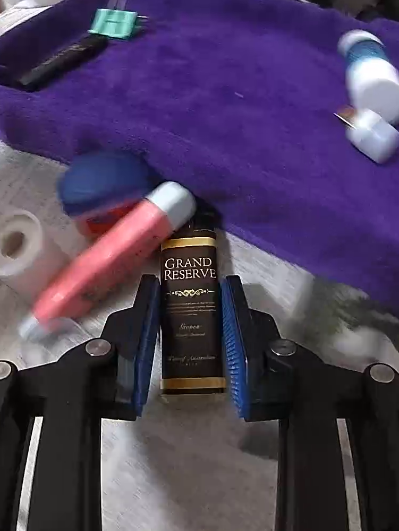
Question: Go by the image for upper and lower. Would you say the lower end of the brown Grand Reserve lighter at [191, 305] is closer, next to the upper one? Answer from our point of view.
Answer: yes

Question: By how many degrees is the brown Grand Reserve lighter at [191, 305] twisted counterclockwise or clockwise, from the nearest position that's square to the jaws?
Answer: 0°

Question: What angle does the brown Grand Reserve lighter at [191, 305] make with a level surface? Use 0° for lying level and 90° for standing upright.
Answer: 6°

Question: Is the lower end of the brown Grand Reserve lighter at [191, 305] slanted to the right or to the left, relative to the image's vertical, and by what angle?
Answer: 0°

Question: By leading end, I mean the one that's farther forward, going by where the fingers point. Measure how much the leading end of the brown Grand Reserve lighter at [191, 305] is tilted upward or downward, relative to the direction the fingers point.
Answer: 46° upward

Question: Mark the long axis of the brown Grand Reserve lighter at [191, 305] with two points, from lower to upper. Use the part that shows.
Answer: [190, 398] and [191, 211]

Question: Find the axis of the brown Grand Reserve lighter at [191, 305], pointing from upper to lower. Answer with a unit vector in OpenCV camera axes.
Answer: x=0.01, y=0.95, z=-0.30

